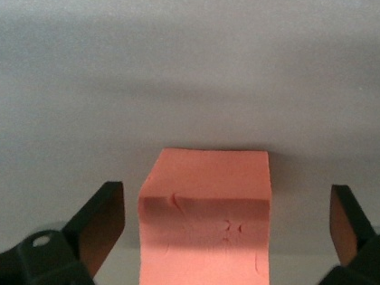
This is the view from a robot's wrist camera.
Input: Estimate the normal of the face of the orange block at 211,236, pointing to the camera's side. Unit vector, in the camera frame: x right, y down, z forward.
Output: (-0.17, 0.28, -0.94)
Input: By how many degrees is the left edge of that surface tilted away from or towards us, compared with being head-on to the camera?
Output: Away from us by 7°.
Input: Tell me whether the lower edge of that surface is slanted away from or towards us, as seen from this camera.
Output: Away from us.
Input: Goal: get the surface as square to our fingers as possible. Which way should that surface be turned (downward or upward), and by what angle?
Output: 0°.
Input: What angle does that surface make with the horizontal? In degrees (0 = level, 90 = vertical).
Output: 4°.
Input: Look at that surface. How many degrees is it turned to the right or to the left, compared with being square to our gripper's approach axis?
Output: 0°.
